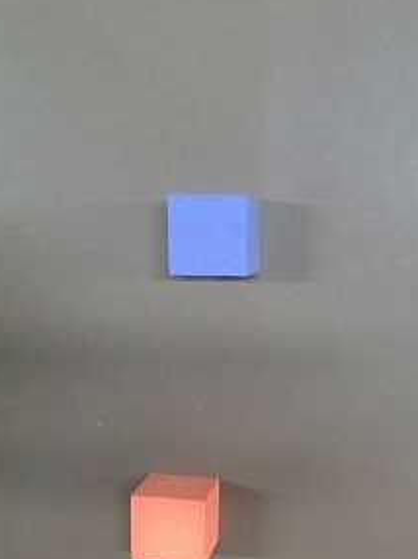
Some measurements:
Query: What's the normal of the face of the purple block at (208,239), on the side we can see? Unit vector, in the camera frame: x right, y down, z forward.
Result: [-0.21, 0.08, -0.97]
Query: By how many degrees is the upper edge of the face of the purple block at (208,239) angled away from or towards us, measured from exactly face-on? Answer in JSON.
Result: {"direction": "towards", "degrees": 1}
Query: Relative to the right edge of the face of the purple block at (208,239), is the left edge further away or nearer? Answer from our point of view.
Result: further away
